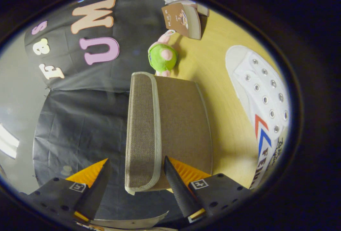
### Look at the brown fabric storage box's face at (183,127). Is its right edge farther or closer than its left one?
Farther.

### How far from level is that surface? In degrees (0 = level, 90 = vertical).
85 deg.

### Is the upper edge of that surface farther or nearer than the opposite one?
Farther.

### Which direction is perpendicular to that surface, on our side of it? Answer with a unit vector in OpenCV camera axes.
x=0.46, y=-0.42, z=-0.78

